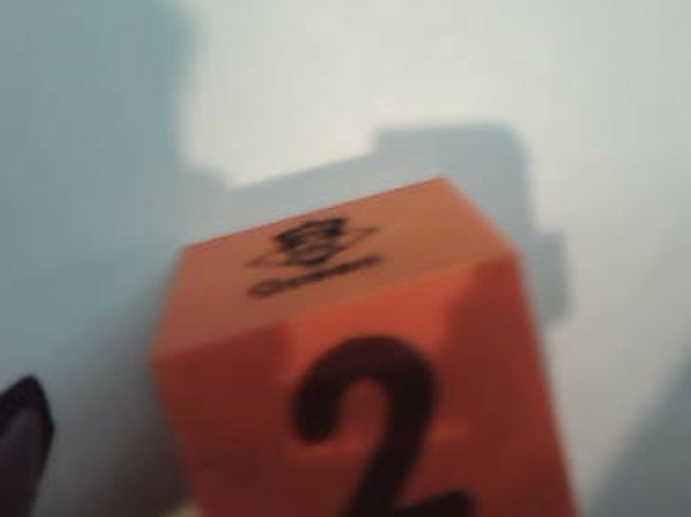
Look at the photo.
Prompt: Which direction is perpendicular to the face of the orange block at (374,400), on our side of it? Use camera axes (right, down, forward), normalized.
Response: x=0.05, y=0.25, z=-0.97

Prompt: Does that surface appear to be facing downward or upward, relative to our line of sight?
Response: Down

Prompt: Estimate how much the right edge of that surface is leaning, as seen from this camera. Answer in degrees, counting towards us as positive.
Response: -6

